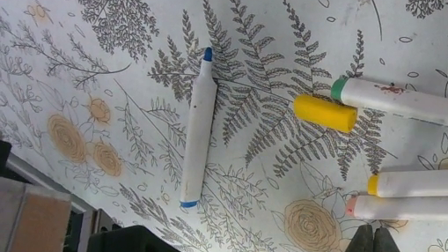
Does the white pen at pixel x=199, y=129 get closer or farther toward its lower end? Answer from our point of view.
farther
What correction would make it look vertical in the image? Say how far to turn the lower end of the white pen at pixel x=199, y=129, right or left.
turn it 7° right
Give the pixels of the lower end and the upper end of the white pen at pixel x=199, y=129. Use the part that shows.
x=189, y=207 and x=209, y=47
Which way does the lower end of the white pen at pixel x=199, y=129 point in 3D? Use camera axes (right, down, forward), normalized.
(-0.16, 0.85, 0.49)
